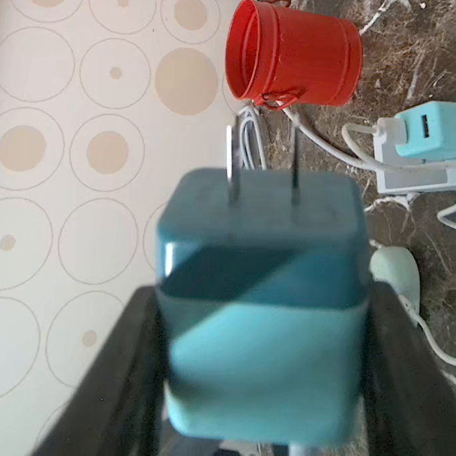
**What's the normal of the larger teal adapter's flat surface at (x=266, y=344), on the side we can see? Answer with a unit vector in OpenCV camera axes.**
x=-0.16, y=0.54, z=-0.83

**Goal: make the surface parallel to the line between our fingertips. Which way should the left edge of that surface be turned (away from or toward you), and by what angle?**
Turn it toward me by 4°

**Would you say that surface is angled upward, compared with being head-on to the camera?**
No

